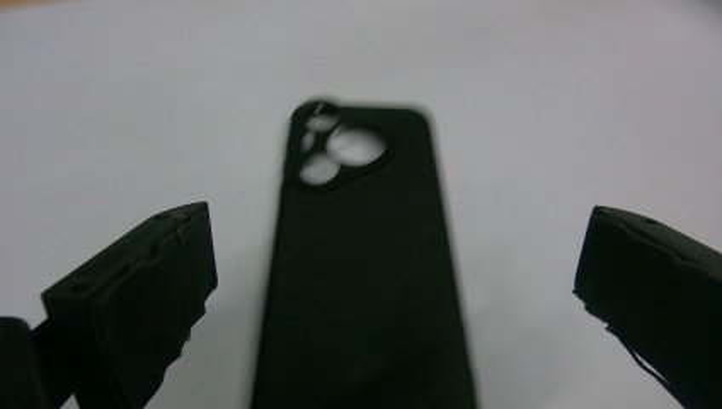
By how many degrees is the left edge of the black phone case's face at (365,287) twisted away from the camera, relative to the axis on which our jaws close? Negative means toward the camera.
-3
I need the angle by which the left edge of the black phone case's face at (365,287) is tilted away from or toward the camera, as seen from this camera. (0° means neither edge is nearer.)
Toward the camera by 4 deg.
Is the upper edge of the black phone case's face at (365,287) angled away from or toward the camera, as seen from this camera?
Away from the camera.
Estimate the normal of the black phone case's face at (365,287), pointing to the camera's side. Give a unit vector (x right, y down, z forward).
(0.06, -0.56, -0.82)
